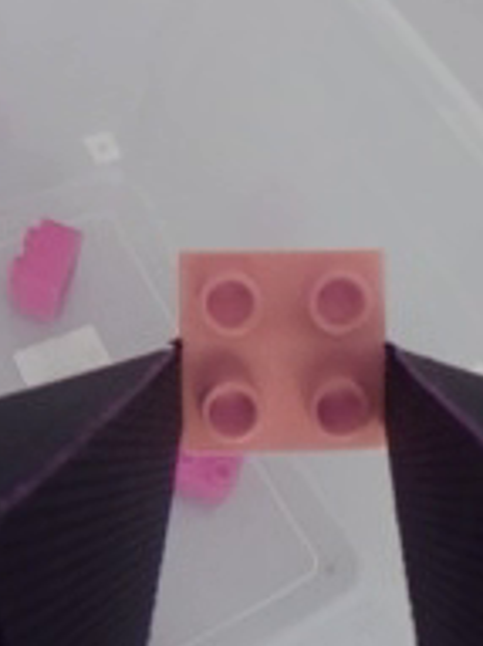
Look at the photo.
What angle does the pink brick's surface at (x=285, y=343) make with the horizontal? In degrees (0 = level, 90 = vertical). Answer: 29 degrees
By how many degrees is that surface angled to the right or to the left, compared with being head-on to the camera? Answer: 0 degrees
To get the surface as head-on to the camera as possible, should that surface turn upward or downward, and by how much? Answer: turn it downward by 4 degrees
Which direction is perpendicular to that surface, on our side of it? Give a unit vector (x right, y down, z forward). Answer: [-0.06, -0.09, -0.99]
